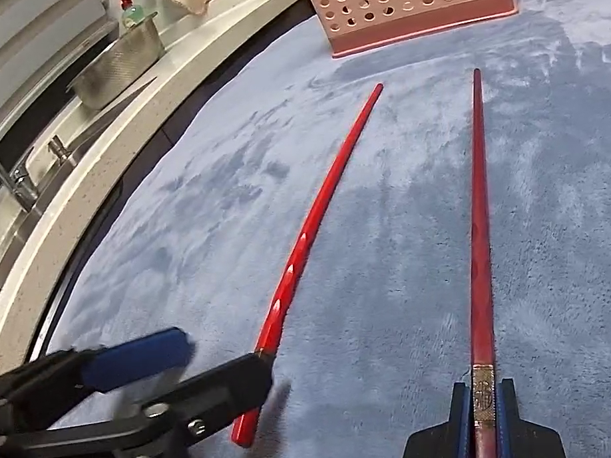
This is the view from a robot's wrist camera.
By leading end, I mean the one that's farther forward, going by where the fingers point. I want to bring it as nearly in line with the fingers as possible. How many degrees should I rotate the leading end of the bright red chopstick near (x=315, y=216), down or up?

turn it 43° down

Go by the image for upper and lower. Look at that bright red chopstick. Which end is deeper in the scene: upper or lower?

upper

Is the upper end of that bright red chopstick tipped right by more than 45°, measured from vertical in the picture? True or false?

false

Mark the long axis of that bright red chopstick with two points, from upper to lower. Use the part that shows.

(x=381, y=84) and (x=263, y=355)

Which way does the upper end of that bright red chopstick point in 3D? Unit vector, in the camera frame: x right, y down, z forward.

(0.33, -0.75, 0.57)

